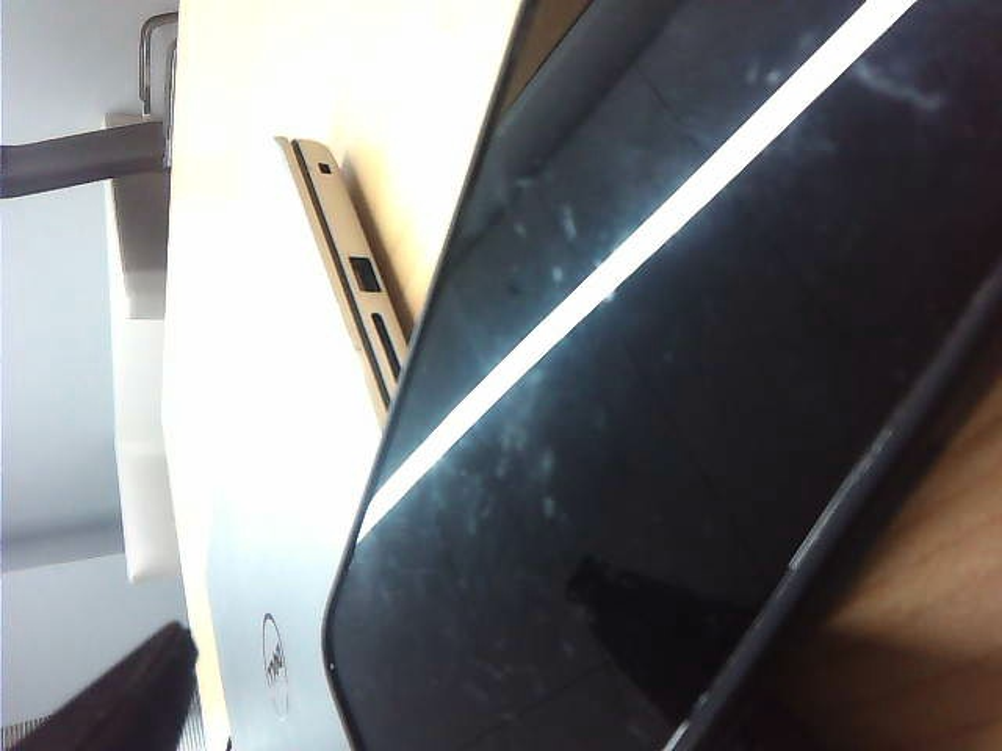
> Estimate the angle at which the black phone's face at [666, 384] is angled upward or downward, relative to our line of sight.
downward by 1°
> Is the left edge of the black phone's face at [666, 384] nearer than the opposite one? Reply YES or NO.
NO
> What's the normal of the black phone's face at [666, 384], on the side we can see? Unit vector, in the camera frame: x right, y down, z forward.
[-0.74, 0.01, -0.67]
